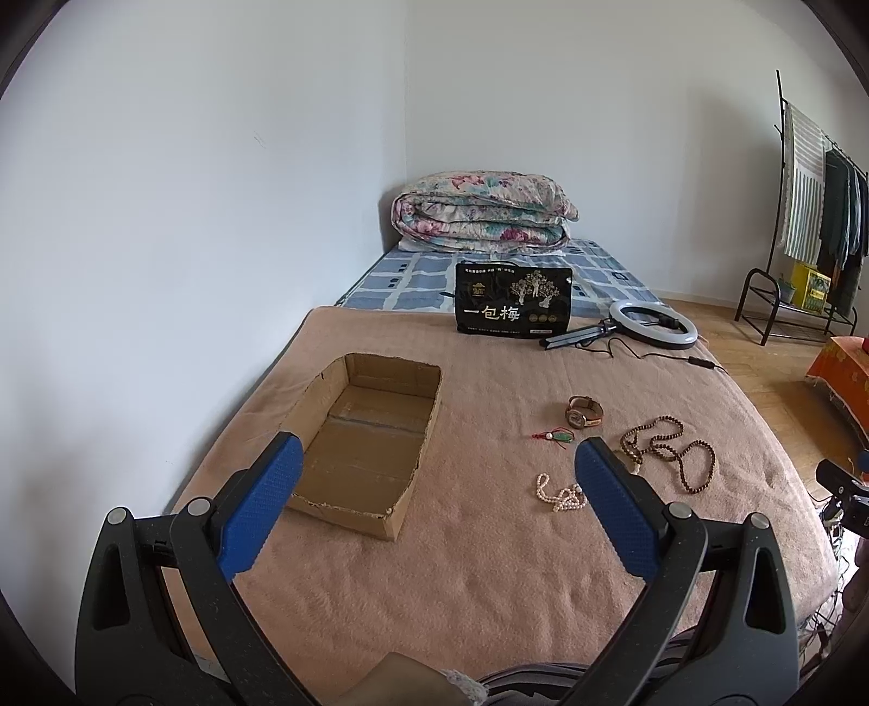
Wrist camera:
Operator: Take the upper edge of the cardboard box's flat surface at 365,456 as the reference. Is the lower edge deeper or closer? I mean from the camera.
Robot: Closer
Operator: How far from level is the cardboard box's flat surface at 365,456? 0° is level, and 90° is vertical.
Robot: 1°
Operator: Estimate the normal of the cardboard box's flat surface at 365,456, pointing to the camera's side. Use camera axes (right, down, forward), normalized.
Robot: [0.00, -0.85, -0.53]
